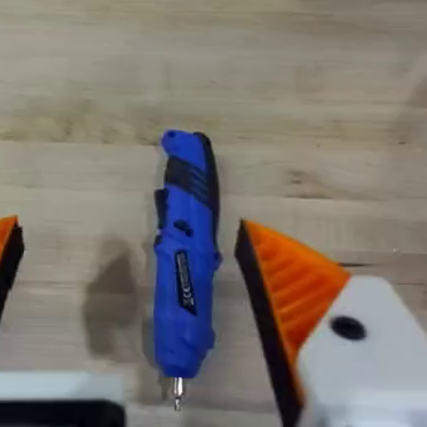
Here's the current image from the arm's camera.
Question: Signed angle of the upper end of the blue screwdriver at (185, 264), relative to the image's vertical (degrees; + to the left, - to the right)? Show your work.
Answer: Ends: upper (192, 130); lower (177, 409)
Result: -3

